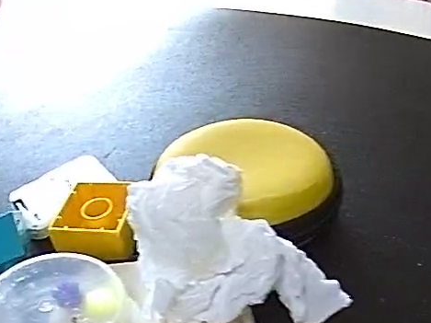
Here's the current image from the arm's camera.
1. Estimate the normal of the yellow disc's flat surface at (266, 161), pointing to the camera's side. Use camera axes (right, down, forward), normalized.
x=-0.09, y=-0.81, z=-0.59
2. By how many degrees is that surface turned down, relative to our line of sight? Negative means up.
-54
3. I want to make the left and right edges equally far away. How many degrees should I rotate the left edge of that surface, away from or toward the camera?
Turn it 2° toward the camera
